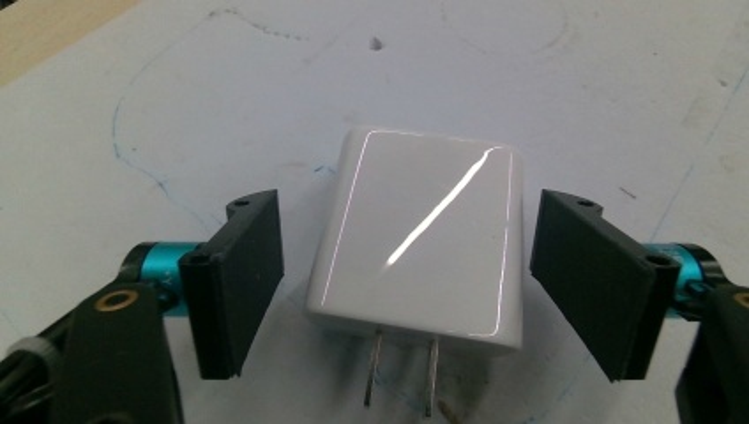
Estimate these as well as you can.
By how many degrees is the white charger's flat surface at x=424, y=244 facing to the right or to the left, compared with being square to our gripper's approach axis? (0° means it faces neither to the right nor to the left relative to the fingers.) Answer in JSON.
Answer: {"direction": "left", "degrees": 1}
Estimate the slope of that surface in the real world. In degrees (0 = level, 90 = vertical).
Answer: 1°
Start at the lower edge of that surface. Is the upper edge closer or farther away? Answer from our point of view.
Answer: Farther away
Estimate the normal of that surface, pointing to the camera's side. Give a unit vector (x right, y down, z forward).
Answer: x=-0.02, y=-0.42, z=-0.91
